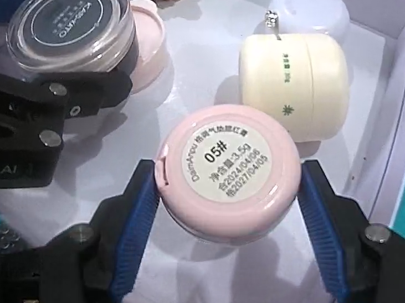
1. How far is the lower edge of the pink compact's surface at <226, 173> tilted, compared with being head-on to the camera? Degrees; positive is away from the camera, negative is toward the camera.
-22
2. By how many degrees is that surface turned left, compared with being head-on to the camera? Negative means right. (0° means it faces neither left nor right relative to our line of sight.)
1
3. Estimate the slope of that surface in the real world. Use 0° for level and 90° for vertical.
5 deg
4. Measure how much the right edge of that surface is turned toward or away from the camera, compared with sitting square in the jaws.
toward the camera by 1 deg
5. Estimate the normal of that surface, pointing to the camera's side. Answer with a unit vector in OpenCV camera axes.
x=-0.07, y=-0.43, z=-0.90
